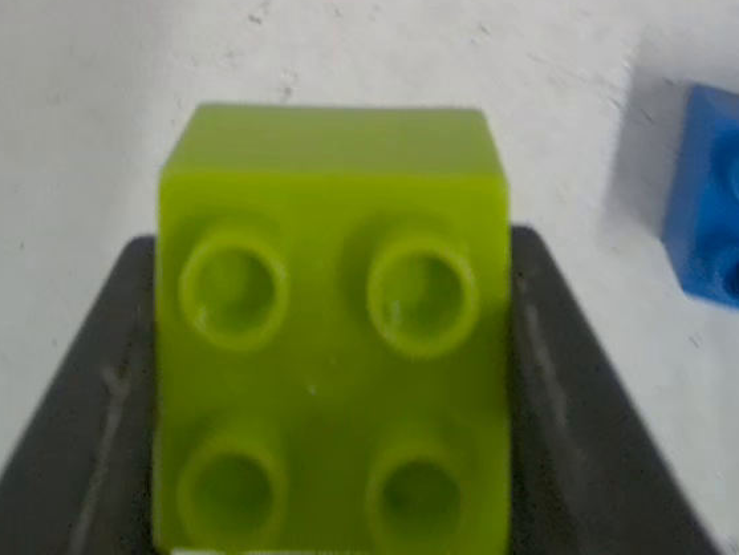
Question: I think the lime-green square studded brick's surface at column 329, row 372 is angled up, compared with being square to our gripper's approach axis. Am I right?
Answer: Yes

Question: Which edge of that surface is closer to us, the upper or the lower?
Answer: Upper

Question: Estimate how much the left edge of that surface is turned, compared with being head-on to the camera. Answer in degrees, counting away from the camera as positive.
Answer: 0

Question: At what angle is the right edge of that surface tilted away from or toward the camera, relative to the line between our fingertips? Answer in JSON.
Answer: {"direction": "none", "degrees": 0}

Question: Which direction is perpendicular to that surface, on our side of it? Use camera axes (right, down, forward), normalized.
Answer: (0.05, 0.39, -0.92)

